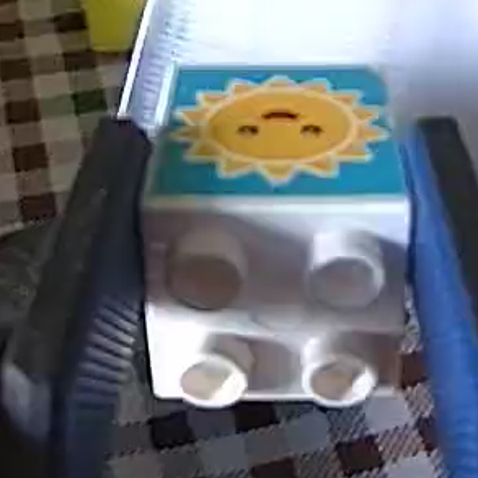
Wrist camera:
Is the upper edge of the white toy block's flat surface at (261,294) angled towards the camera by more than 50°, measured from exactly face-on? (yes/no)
no
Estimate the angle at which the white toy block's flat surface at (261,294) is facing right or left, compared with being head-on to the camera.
1° left
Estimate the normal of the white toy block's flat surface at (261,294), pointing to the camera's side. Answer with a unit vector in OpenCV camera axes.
x=-0.03, y=0.52, z=-0.85
